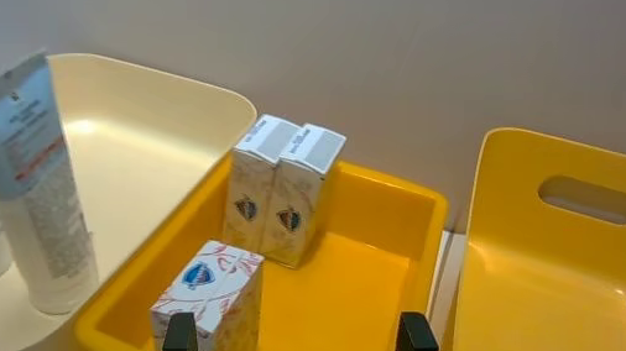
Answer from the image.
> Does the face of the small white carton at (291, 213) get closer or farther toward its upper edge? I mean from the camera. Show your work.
Normal (right, down, forward): (-0.29, 0.49, -0.82)
Result: Closer.
